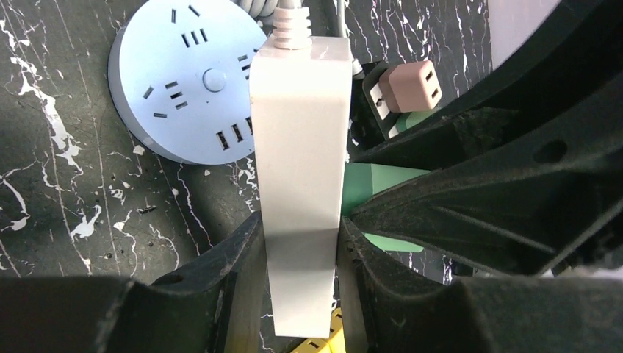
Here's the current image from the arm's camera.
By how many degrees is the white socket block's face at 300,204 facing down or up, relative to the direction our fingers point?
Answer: Up by 14 degrees.
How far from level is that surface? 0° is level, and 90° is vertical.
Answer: 51 degrees.
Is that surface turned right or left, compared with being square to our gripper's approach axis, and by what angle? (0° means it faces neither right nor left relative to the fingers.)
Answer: Left by 2 degrees.
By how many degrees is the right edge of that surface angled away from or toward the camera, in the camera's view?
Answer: Toward the camera by 4 degrees.
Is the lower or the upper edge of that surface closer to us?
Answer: The upper edge.
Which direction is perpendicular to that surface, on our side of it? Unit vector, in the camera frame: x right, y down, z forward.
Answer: [-0.02, 0.58, -0.81]
